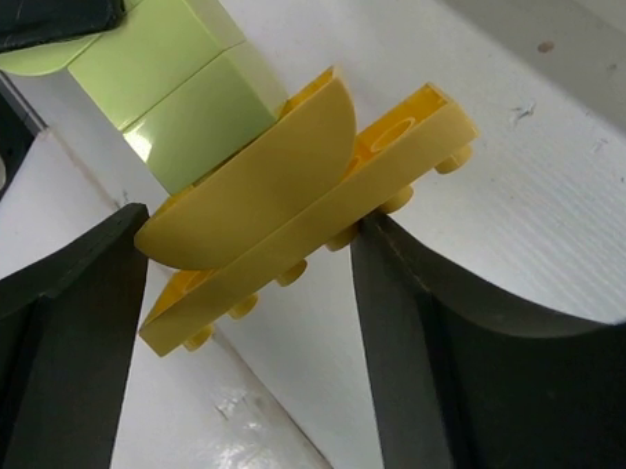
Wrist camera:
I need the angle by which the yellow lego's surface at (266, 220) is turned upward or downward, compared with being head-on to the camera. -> 22° downward
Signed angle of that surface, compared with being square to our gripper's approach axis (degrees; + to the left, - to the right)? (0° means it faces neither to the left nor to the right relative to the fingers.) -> 5
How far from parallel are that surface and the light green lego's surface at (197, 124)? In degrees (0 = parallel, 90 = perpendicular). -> 6°
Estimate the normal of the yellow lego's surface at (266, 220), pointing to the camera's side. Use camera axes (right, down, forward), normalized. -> x=-0.01, y=0.39, z=-0.92
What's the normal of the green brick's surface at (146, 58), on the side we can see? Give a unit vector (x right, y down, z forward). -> x=-0.07, y=0.47, z=-0.88
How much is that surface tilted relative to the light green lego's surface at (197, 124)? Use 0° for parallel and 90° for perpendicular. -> 2°
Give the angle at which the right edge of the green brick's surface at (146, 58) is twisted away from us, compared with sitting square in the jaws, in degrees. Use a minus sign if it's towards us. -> -8
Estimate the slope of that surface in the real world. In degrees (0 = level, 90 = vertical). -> 25°
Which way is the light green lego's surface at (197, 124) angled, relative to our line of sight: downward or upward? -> downward
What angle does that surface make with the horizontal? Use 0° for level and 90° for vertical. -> 23°
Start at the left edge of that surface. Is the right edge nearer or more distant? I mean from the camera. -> nearer
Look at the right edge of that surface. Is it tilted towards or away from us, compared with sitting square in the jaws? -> towards us
